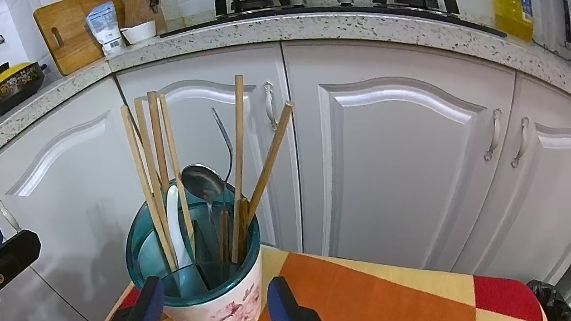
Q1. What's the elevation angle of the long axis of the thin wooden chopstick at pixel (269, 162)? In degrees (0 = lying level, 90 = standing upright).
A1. 65 degrees

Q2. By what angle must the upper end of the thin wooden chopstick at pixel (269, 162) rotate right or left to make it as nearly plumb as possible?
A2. turn it left by 23 degrees

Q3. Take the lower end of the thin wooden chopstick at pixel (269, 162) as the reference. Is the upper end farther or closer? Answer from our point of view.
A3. closer

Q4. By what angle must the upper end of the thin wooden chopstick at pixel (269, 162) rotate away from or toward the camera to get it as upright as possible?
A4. turn it away from the camera by 12 degrees

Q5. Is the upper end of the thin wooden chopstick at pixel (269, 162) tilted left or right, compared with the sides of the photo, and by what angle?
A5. right by 20 degrees

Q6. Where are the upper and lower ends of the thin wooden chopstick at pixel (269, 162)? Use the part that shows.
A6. (290, 101) and (246, 224)

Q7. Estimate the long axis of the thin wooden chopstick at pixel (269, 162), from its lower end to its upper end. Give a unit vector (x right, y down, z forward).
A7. x=0.31, y=-0.72, z=-0.62

